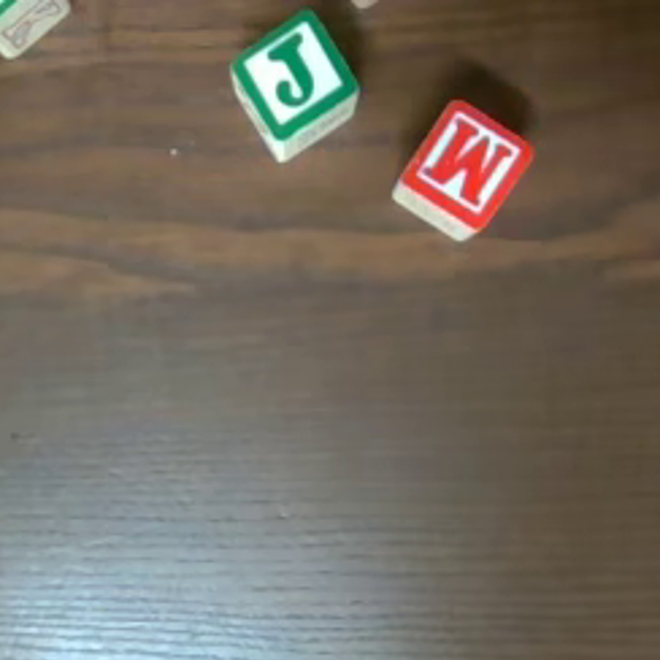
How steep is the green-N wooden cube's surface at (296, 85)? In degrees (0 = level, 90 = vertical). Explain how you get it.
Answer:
Normal (right, down, forward): [0.01, -0.01, -1.00]
Up: [0.03, -0.01, -1.00]
Result: 1 degree
